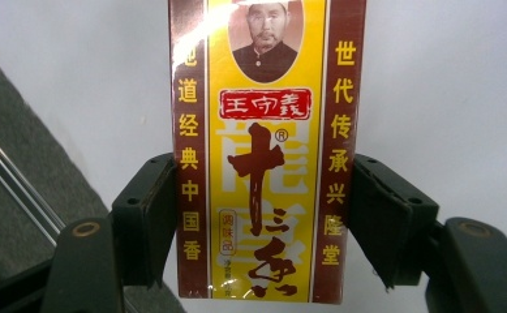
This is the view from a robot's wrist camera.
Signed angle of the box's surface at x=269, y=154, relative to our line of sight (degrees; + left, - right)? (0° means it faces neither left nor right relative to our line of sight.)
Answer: -4
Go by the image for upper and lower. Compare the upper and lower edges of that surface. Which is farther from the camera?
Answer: lower
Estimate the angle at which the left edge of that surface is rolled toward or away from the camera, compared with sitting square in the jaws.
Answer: away by 4 degrees
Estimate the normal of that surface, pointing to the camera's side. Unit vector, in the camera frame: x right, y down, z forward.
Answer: (0.01, 0.16, -0.99)
